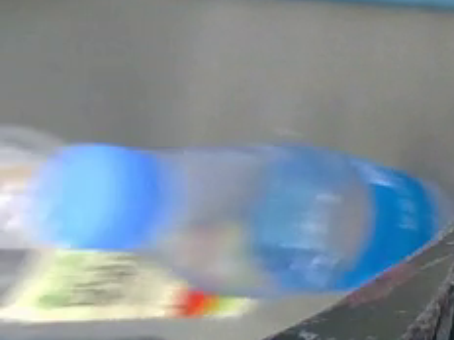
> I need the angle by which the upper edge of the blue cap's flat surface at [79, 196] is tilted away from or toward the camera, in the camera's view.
Away from the camera by 12 deg
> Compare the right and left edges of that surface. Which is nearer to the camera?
The right edge
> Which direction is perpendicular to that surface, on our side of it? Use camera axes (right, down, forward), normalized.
(-0.58, -0.16, -0.80)
